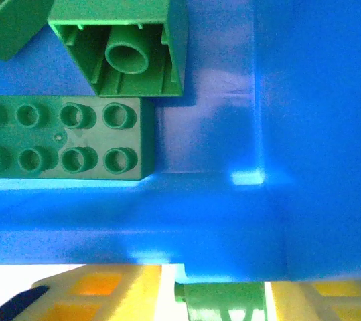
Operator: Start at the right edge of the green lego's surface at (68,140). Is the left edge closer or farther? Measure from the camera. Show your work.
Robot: Normal (right, down, forward): (-0.15, 0.04, -0.99)
Result: farther
